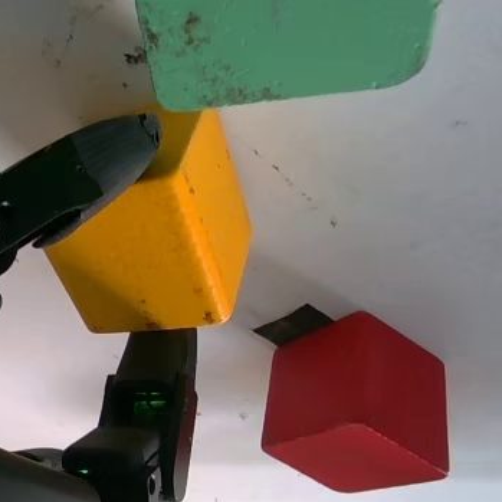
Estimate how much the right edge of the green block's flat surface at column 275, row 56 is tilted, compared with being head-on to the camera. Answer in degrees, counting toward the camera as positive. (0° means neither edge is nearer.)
5
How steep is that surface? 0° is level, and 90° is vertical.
1 degree
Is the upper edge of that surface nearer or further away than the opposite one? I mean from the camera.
nearer
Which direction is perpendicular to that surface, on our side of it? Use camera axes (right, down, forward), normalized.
[-0.12, 0.71, -0.69]
